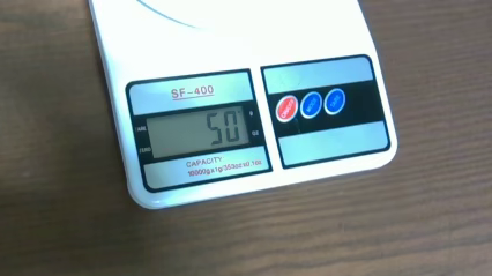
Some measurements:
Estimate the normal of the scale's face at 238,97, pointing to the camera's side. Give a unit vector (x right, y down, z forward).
x=0.43, y=-0.28, z=-0.86
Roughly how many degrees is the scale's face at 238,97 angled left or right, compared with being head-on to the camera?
Right by 26 deg.
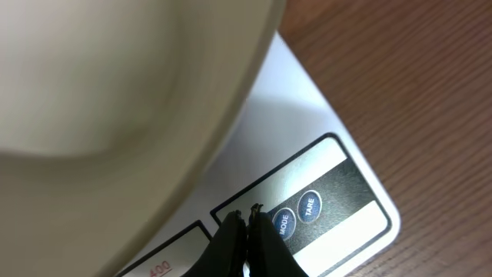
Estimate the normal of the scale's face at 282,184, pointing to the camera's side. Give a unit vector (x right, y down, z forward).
x=0.02, y=0.00, z=-1.00
